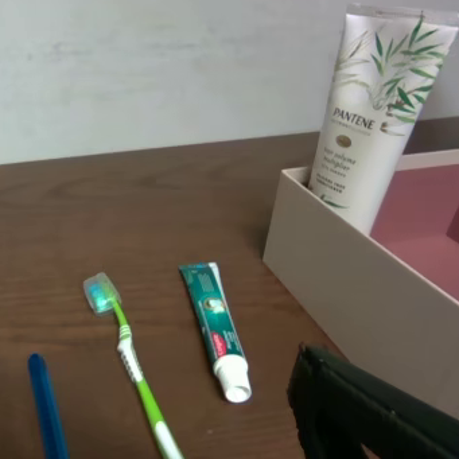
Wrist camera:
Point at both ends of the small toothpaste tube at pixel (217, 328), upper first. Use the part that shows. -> (197, 261) and (240, 402)
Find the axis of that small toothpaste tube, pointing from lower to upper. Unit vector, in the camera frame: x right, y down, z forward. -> [-0.24, -0.54, 0.81]
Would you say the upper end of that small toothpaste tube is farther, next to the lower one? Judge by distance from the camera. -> Yep
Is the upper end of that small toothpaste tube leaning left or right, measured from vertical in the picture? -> Left
